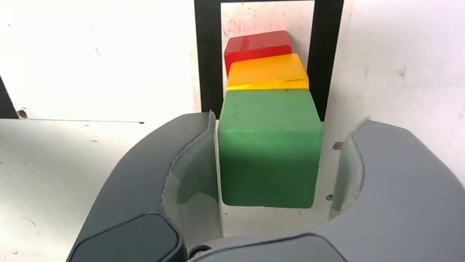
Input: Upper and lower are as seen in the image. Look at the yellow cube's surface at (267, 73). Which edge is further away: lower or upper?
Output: the upper edge
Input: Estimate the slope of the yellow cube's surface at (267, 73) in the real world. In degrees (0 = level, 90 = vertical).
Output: 87 degrees
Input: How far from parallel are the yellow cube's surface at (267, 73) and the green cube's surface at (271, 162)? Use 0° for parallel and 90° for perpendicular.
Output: 78 degrees
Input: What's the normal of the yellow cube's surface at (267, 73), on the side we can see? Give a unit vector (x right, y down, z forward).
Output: (-0.13, -0.84, -0.52)
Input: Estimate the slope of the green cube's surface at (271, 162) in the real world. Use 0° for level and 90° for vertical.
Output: 10 degrees
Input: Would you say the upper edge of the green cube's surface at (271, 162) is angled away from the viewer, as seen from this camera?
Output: no
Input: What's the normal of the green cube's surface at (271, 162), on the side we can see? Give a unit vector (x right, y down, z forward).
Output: (-0.07, 0.34, -0.94)
